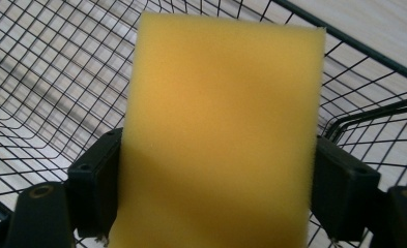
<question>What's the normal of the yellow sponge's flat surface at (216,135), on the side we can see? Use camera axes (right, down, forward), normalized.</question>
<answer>(0.03, 0.01, -1.00)</answer>
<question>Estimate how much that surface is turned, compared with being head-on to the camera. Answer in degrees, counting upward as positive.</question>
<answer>-3</answer>
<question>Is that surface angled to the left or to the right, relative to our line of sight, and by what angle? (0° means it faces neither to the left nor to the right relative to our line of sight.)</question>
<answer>To the right by 5 deg.</answer>
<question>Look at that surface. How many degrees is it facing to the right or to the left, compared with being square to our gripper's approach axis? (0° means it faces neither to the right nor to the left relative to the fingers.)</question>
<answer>To the left by 3 deg.</answer>
